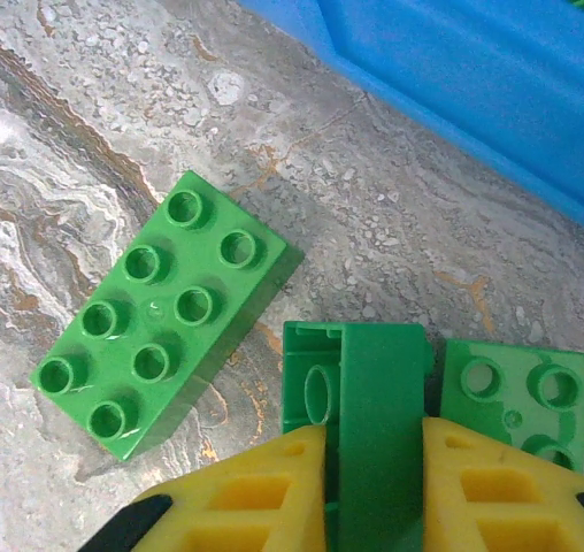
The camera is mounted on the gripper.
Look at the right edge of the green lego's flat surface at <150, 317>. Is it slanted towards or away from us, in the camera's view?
towards us
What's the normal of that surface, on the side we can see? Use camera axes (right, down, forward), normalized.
x=-0.23, y=-0.09, z=-0.97
